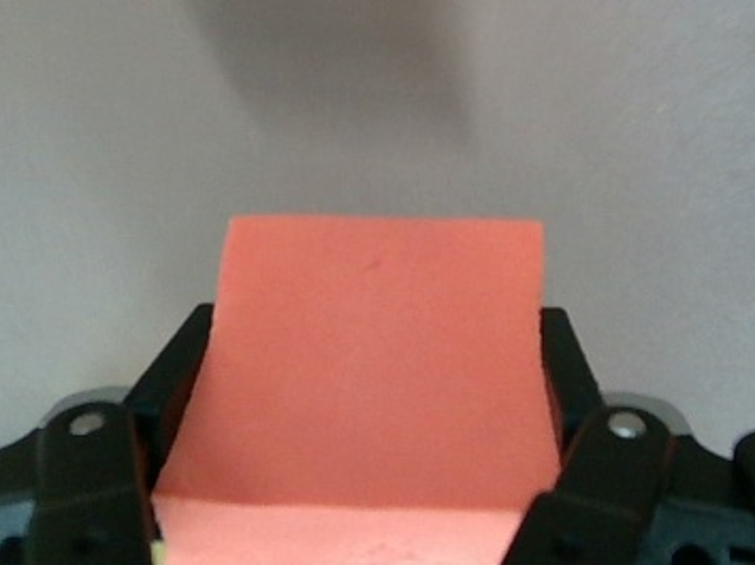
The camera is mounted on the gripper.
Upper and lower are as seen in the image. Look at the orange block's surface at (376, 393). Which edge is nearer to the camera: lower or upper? lower
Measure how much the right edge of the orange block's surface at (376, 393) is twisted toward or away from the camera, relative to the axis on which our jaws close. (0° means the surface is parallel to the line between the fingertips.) 4° away
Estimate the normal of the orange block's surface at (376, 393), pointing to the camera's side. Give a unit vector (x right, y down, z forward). (0.01, -0.68, -0.73)
